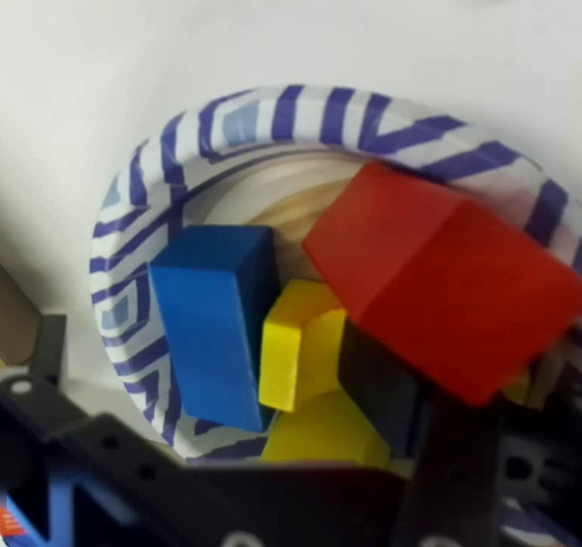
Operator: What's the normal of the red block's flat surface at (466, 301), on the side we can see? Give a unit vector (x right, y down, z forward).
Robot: (-0.15, 0.23, -0.96)
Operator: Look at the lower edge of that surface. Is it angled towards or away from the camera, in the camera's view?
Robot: away
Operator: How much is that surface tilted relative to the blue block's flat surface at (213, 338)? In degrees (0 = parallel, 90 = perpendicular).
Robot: 17°
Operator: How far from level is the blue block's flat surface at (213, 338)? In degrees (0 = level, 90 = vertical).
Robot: 2°
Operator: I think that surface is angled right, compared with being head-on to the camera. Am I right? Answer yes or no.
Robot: no
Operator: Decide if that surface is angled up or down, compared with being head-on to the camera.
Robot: down
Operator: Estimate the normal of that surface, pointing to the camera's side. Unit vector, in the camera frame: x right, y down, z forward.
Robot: (-0.33, 0.45, -0.83)
